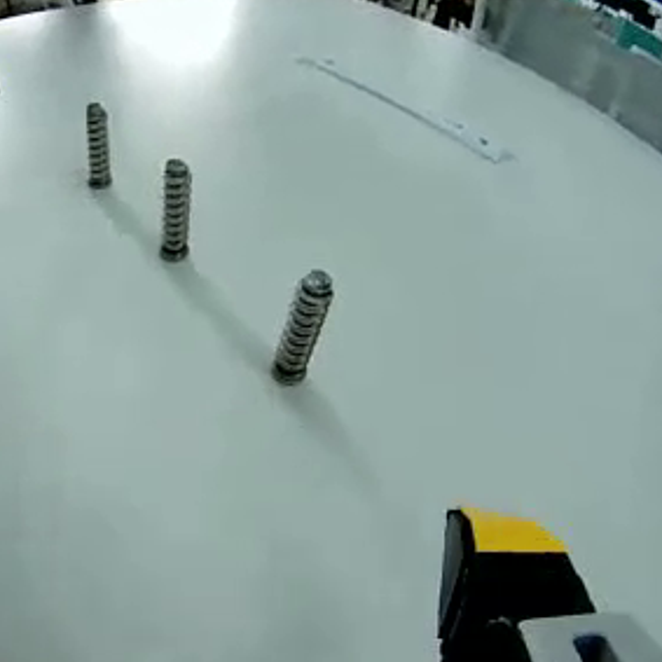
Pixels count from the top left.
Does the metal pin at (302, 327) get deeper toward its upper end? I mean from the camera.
No.
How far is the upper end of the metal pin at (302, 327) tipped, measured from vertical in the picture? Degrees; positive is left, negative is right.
-19
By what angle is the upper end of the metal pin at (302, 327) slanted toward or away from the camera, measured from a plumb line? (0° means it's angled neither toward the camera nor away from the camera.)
Away by 1°.
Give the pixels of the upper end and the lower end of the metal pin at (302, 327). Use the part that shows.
(321, 271) and (282, 383)
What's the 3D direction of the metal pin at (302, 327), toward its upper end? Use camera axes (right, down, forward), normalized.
[0.27, -0.66, -0.70]
